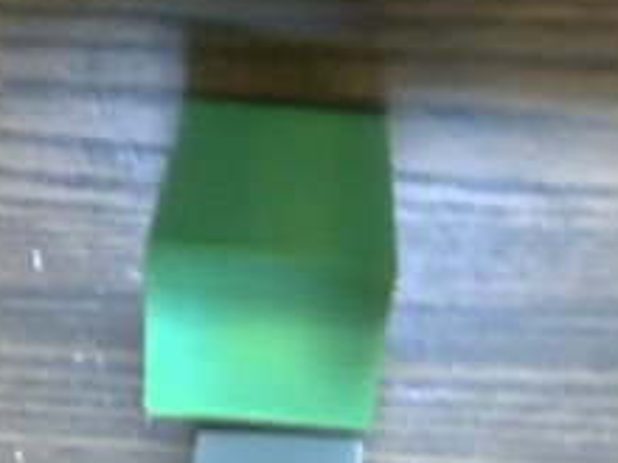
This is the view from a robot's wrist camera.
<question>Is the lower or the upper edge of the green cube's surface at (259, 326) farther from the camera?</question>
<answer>lower</answer>
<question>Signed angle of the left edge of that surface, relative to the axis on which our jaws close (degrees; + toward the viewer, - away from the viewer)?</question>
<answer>1</answer>
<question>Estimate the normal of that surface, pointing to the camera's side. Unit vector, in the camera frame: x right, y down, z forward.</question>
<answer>(-0.03, 0.66, -0.75)</answer>
